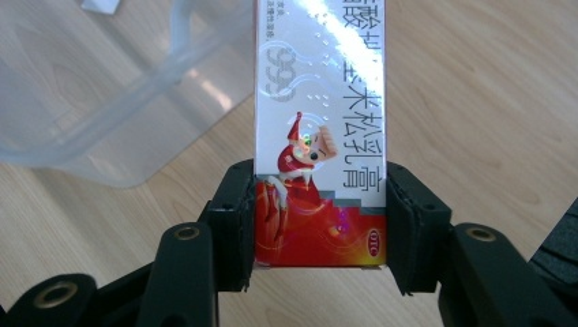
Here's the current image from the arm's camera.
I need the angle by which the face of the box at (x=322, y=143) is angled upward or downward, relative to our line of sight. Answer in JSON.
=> {"direction": "up", "degrees": 9}
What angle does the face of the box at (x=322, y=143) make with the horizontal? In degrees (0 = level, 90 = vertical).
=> 11 degrees
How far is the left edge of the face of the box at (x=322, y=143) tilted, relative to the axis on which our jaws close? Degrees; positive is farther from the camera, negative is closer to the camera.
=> 2
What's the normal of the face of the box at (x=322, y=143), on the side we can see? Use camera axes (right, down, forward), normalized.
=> (-0.02, -0.08, -1.00)
